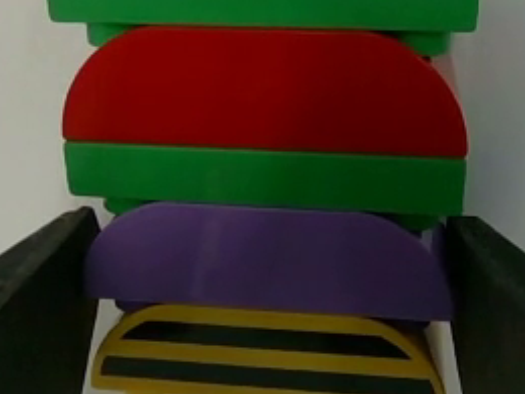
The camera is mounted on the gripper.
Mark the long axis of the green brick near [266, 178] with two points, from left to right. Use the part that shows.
[64, 170] and [464, 186]
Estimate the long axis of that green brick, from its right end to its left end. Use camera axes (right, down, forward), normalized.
[-0.99, -0.05, 0.16]
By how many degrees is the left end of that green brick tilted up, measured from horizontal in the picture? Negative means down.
2
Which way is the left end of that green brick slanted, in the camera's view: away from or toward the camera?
away from the camera
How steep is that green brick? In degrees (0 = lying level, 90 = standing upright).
2 degrees
